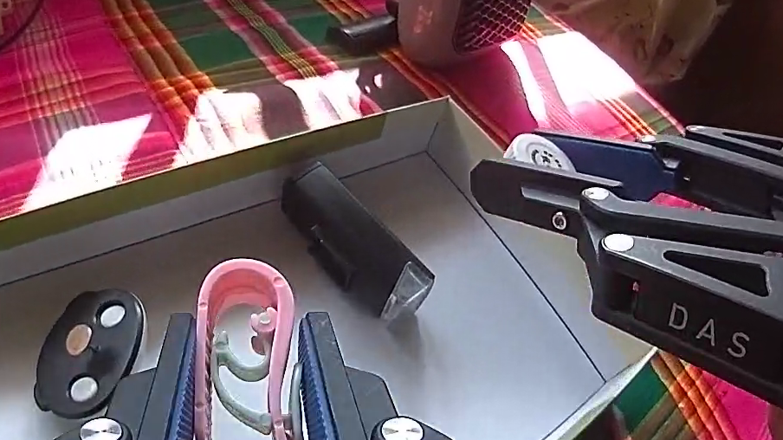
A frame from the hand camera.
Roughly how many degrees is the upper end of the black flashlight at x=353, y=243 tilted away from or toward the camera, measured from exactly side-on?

16° away

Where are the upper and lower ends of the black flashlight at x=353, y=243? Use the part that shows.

x=292, y=174 and x=413, y=313

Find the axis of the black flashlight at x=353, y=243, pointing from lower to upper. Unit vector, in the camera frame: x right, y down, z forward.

[-0.66, -0.71, 0.25]

